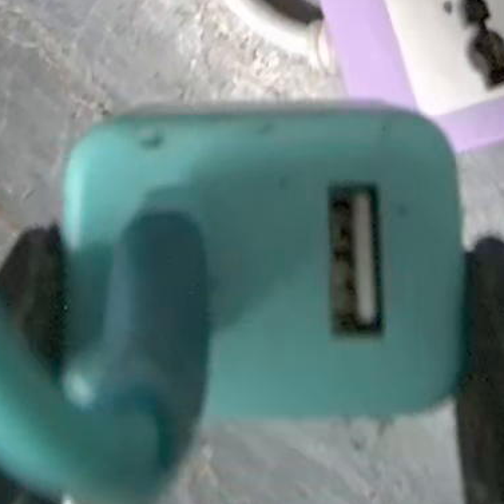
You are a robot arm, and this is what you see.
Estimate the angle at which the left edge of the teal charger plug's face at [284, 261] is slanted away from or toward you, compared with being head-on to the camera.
toward me by 3°
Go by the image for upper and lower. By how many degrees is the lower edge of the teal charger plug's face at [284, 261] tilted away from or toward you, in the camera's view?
away from me by 13°
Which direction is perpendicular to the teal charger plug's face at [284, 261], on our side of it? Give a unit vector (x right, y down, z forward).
[0.02, 0.22, -0.98]
